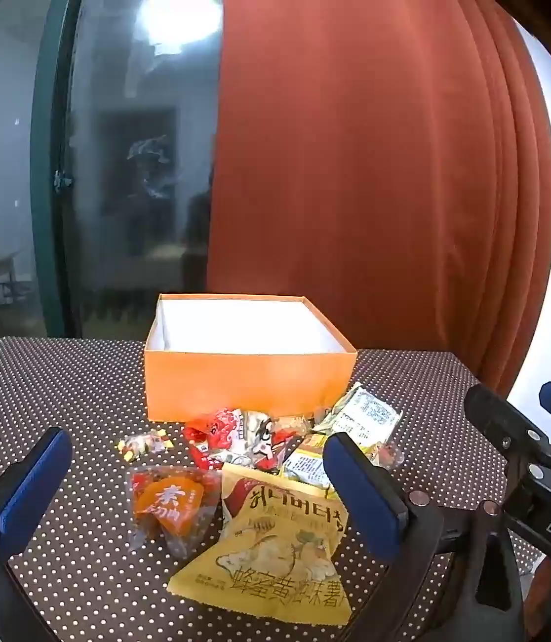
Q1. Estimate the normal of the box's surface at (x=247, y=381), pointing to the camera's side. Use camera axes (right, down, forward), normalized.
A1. (0.20, 0.42, -0.89)

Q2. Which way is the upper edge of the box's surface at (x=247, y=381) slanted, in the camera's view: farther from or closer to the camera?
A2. Closer to the camera.

